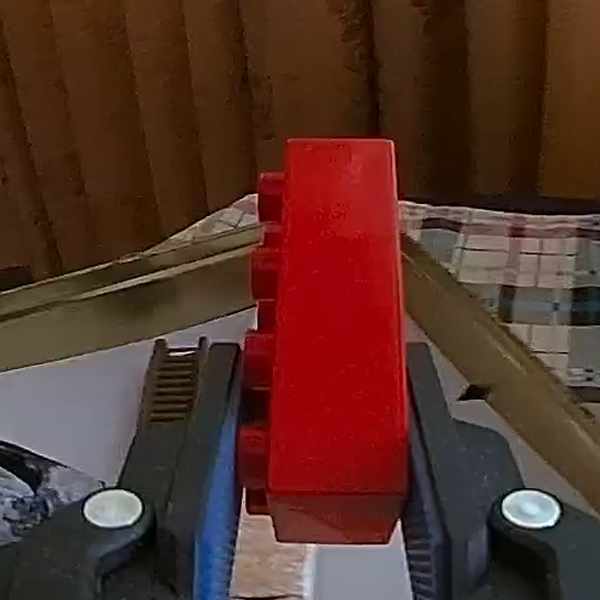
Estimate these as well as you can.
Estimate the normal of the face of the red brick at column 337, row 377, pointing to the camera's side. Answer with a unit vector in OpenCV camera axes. [-0.01, -0.50, -0.87]
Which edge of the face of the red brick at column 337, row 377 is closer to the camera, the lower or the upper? lower
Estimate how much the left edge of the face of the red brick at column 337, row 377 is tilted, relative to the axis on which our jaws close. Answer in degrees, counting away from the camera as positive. 0
